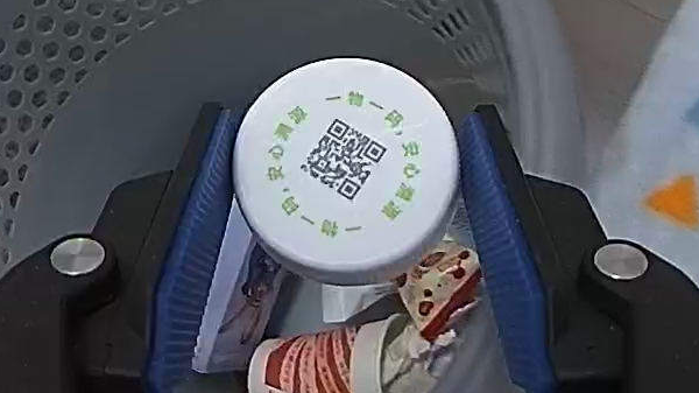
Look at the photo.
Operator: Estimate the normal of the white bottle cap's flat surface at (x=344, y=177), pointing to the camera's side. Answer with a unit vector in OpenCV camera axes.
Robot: [-0.09, -0.19, -0.98]
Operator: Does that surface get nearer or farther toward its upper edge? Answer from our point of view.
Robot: farther
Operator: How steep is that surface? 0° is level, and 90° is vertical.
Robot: 12 degrees
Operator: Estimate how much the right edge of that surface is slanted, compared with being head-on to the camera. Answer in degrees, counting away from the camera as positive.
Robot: -6
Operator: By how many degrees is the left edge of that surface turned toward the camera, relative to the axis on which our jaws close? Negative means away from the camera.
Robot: -5
